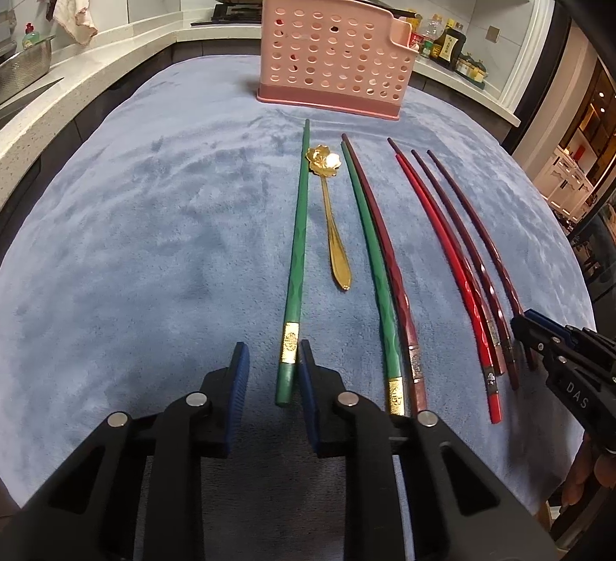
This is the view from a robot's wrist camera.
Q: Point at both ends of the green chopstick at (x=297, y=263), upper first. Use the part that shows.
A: (x=306, y=119) and (x=282, y=406)
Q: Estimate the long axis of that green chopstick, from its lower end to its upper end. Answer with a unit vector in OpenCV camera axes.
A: x=0.05, y=-0.87, z=0.50
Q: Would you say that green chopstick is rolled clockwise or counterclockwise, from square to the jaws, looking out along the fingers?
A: Clockwise.
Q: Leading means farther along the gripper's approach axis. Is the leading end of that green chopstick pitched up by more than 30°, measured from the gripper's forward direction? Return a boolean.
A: True
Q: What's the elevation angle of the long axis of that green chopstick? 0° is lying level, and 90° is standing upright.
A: 0°.
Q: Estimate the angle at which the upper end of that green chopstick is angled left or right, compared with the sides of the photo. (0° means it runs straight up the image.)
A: Right by 5°.
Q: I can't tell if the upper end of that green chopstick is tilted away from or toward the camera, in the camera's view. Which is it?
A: Away from the camera.
